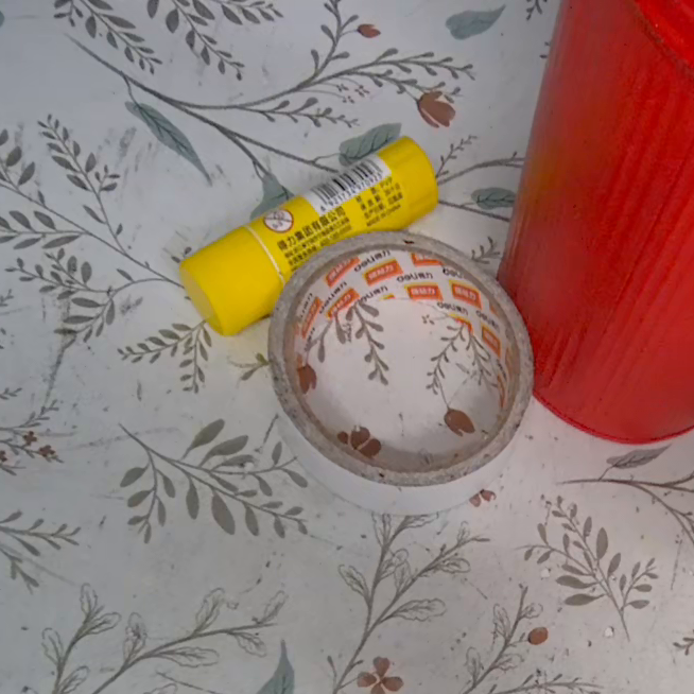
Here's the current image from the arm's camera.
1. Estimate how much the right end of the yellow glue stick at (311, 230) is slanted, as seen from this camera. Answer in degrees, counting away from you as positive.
22
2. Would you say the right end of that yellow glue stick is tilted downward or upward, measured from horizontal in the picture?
Up
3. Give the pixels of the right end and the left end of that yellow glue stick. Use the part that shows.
(428, 158) and (194, 303)
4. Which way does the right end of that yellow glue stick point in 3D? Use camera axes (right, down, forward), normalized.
x=0.79, y=-0.52, z=0.33
